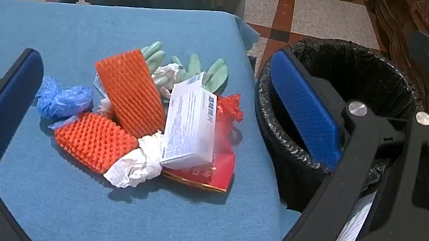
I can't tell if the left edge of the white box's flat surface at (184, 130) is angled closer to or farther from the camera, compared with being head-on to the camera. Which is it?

farther

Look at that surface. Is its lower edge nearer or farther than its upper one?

nearer

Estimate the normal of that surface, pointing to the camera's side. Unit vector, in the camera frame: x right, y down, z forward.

(-0.44, -0.39, -0.81)

